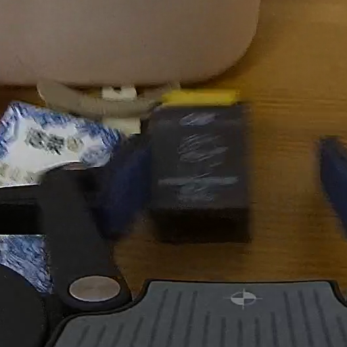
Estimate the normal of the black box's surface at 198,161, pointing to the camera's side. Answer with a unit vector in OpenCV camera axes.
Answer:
x=-0.19, y=-0.30, z=-0.94
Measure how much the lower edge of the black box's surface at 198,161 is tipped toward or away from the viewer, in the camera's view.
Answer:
19° toward
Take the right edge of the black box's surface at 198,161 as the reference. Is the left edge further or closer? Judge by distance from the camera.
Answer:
Further
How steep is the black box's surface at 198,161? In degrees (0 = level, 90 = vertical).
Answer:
9°
